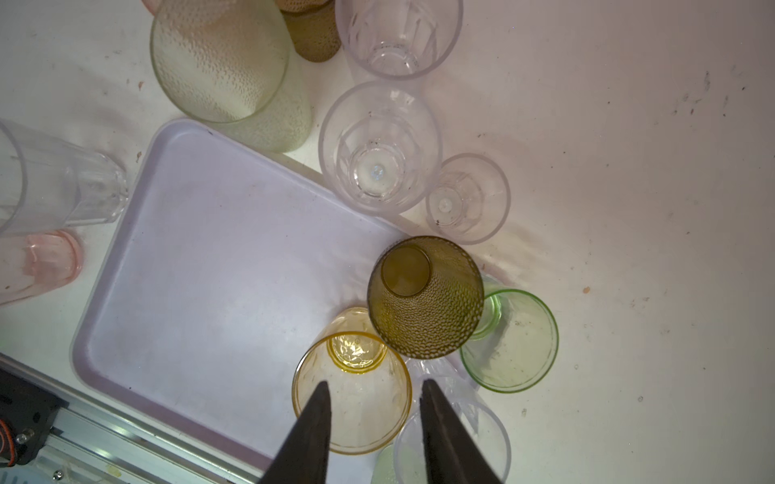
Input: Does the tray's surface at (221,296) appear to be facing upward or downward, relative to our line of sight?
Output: down
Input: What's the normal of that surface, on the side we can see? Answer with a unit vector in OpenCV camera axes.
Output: (0.07, 0.07, -1.00)
